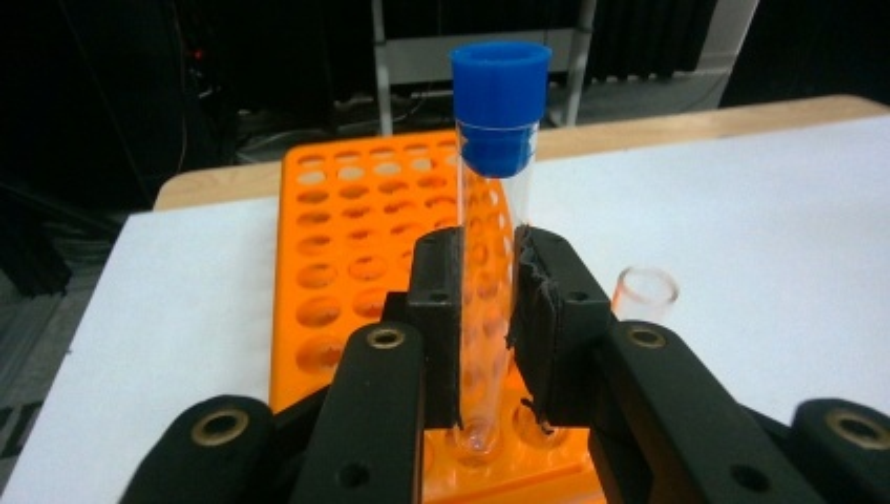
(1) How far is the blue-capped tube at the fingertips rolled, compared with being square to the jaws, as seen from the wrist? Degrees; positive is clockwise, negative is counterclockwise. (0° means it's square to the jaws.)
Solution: 0
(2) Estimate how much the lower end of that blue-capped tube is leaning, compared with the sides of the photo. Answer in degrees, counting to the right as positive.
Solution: -4
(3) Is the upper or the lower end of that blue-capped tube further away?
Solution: Lower.
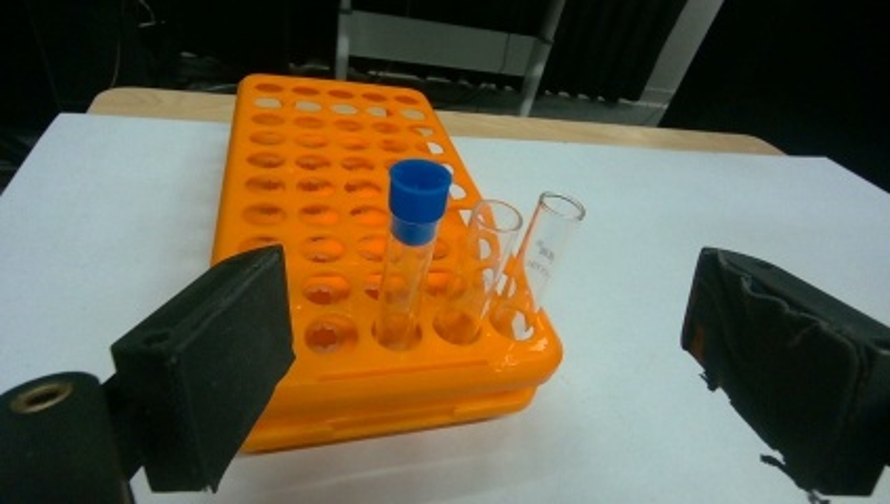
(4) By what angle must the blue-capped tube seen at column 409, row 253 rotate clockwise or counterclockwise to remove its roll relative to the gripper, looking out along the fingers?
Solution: Turn it 12° CCW.
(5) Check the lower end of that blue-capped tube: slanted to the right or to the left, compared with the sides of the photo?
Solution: Left.
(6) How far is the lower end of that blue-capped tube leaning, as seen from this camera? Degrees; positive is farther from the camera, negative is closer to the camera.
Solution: 45
